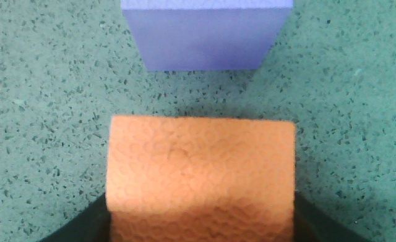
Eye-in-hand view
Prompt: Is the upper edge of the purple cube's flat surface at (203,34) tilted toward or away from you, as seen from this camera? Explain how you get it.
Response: Normal (right, down, forward): x=-0.02, y=0.98, z=-0.17
Result: Toward me

